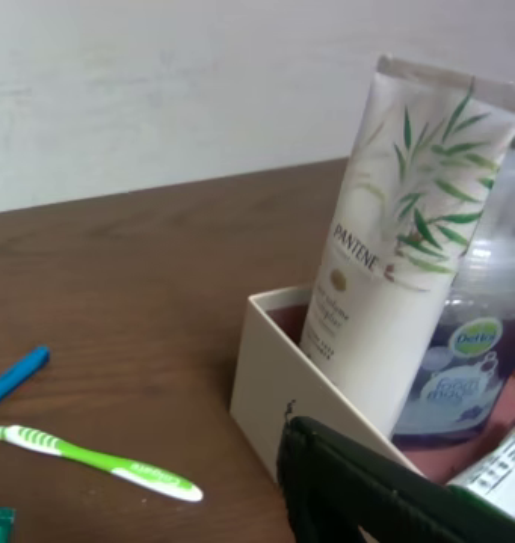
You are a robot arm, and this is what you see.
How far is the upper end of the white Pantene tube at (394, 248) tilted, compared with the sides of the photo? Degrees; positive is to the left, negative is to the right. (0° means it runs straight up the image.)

-16

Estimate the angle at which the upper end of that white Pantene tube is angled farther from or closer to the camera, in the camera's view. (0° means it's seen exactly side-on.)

17 degrees closer

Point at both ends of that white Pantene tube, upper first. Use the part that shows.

(451, 54) and (344, 420)

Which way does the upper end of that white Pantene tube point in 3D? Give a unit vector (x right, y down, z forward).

[0.16, -0.93, -0.34]

